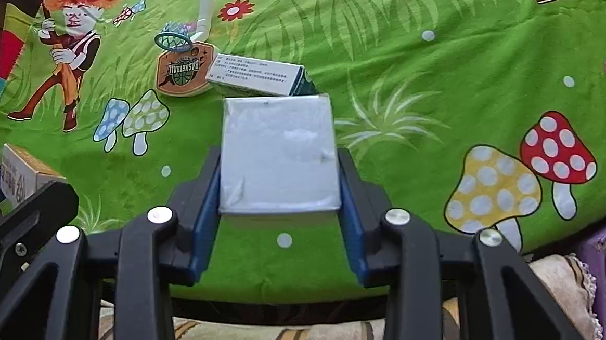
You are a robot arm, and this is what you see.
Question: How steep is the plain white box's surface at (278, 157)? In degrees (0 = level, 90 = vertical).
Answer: 16°

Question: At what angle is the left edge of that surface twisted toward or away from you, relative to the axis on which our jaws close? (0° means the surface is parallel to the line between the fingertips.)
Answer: away from me by 4°

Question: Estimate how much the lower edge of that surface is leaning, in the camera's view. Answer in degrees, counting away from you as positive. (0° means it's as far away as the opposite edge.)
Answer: -25

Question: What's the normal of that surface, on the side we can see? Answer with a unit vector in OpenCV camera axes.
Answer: x=-0.01, y=-0.38, z=-0.93

